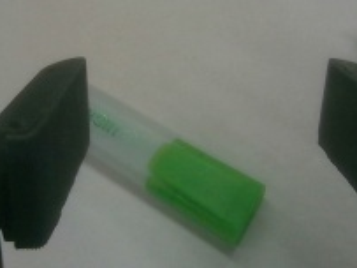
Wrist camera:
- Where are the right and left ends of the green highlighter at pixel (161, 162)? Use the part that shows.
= (250, 223) and (78, 105)
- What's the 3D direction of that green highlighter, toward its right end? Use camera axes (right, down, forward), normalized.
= (0.76, 0.45, -0.46)
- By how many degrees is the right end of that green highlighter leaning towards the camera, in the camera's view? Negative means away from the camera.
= 30
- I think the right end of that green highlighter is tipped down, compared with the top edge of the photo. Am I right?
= Yes
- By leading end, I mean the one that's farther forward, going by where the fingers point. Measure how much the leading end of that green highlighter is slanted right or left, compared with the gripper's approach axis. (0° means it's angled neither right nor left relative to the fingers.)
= 49 degrees left
